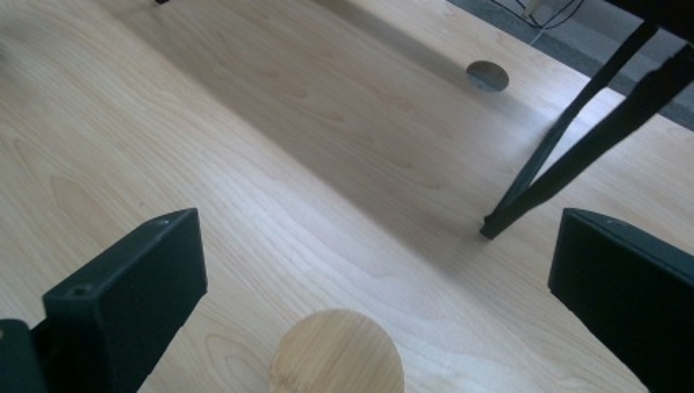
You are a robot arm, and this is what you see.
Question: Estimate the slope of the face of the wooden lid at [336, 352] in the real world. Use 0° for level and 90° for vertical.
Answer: 2 deg.

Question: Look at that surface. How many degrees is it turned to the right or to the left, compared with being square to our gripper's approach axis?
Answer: Right by 5 deg.

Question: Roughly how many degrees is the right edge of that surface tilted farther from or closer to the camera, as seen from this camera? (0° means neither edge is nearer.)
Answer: Farther by 3 deg.

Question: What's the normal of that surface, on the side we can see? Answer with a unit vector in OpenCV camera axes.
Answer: [0.08, -0.44, -0.90]

